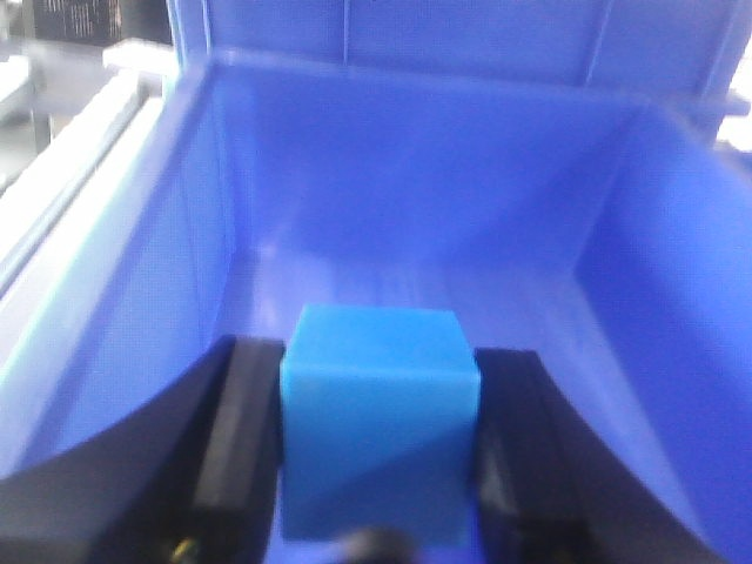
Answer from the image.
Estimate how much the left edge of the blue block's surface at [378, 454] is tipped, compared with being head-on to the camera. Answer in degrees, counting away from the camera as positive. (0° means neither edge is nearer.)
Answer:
0
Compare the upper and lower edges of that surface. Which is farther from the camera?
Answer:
lower
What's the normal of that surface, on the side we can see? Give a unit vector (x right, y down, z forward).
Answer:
[0.00, 0.34, -0.94]
